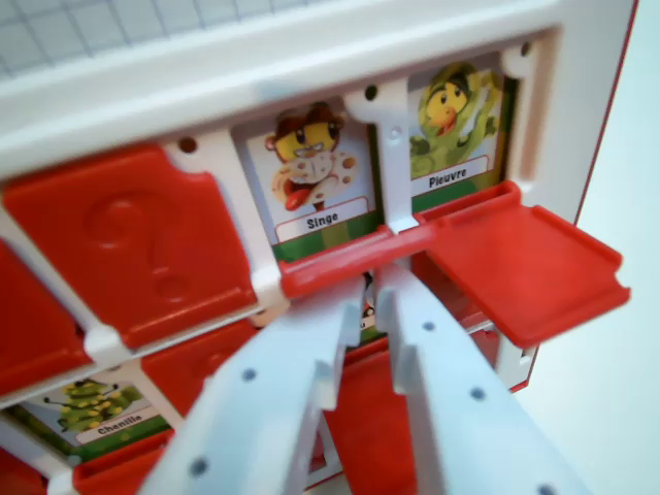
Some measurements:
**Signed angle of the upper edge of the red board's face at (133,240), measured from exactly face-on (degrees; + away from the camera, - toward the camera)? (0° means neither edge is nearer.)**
-32

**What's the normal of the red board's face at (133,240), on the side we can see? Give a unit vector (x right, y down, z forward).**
(0.34, 0.54, -0.77)

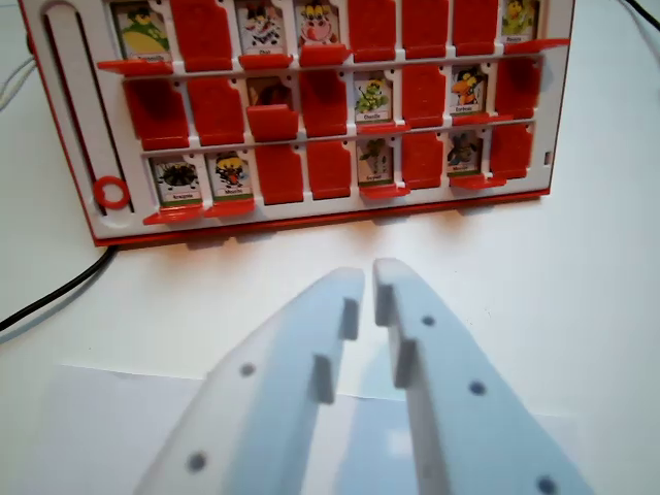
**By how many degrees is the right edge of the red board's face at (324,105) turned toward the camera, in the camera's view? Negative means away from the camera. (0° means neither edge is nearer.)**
-8

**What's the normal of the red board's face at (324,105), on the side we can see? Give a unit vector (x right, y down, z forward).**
(0.15, 0.34, -0.93)

